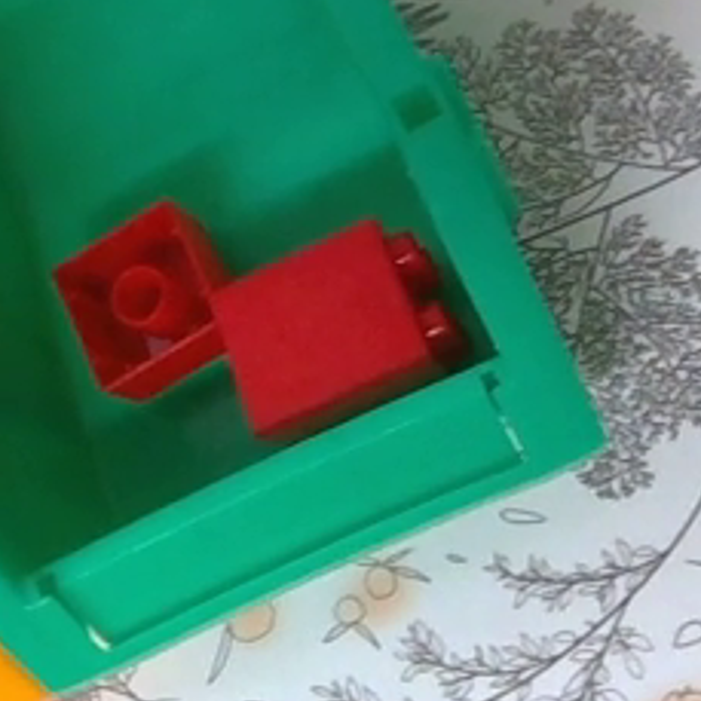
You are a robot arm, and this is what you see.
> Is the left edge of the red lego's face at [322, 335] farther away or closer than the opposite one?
Farther away.
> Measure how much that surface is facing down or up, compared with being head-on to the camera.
Up by 10°.
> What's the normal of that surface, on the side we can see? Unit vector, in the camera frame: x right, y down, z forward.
[-0.30, -0.15, -0.94]
